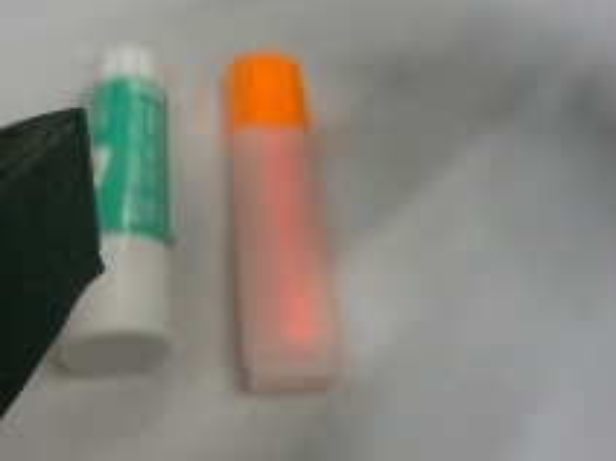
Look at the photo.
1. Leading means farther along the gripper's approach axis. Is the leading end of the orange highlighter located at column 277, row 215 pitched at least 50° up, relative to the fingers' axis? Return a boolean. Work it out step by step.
Ends: upper column 262, row 53; lower column 294, row 390
Axis, lower to upper (right, down, forward): x=-0.11, y=-0.86, z=0.50
Fingers: x=0.04, y=-0.47, z=0.88
Result: False
